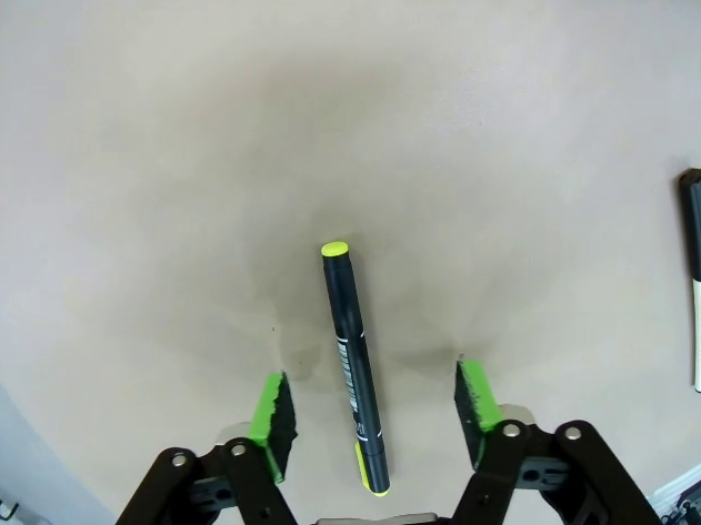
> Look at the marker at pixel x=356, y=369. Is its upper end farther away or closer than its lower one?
Closer.
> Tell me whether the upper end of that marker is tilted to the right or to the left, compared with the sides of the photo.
Left.
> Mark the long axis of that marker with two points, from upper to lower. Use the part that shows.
x=333, y=242 and x=380, y=496
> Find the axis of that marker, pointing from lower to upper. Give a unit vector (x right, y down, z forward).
x=-0.15, y=-0.92, z=-0.35
